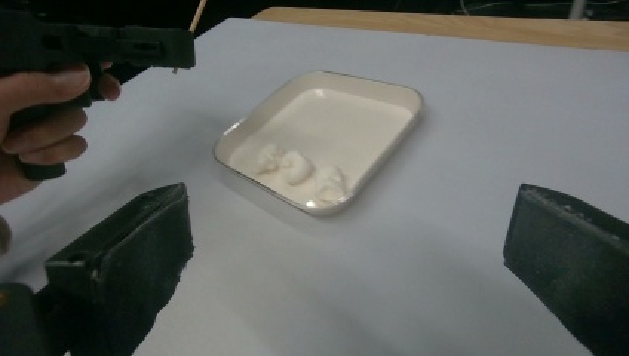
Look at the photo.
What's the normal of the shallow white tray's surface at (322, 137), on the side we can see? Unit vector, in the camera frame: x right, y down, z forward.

[-0.25, -0.67, -0.70]

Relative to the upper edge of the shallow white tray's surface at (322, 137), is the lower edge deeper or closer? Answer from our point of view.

Closer.

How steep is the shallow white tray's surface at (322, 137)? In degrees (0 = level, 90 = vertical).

0°.

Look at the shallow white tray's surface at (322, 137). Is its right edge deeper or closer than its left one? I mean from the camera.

Closer.

